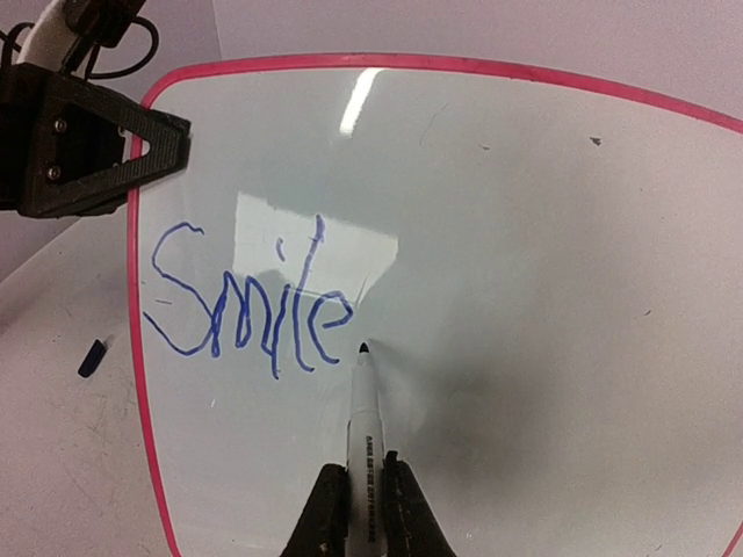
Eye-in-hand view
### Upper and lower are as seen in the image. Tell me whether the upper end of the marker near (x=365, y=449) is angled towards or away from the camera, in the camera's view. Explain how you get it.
Ends: upper (x=364, y=342); lower (x=367, y=556)
Axis, lower to upper (right, down, forward): [-0.02, -0.34, 0.94]
Result: away

